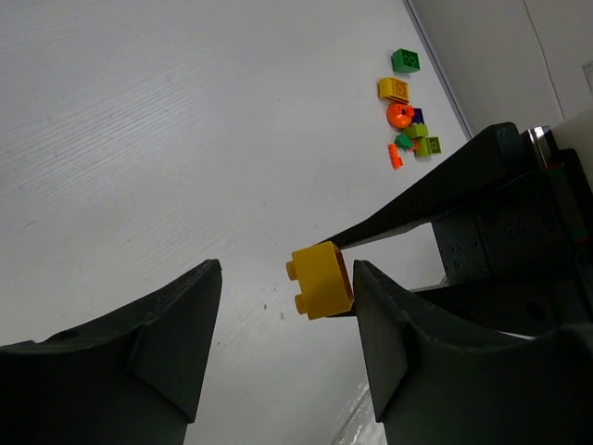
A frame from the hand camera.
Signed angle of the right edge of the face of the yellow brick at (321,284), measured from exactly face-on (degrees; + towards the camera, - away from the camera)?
6

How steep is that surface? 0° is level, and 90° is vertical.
44°.

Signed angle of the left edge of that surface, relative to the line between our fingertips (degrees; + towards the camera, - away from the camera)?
-9

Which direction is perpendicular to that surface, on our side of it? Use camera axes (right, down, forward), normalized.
x=-0.16, y=-0.10, z=-0.98

